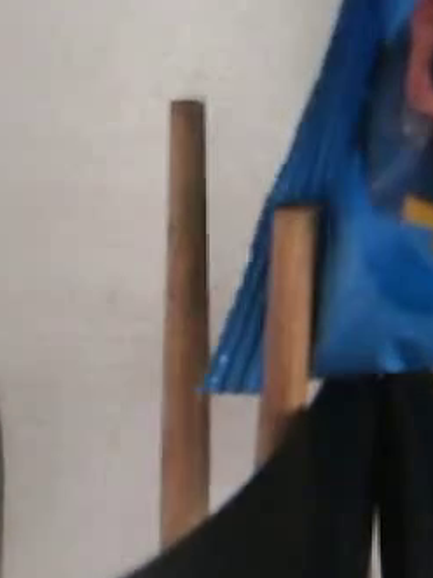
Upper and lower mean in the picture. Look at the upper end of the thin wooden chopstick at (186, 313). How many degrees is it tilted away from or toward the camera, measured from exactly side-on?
12° toward
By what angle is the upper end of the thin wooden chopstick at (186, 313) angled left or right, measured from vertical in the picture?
0°
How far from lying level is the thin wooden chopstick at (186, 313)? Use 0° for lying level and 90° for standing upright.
1°
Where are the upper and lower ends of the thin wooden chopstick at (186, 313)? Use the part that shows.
(187, 100) and (185, 544)
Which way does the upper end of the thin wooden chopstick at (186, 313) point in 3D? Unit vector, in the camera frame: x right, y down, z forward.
(0.00, -0.99, -0.17)
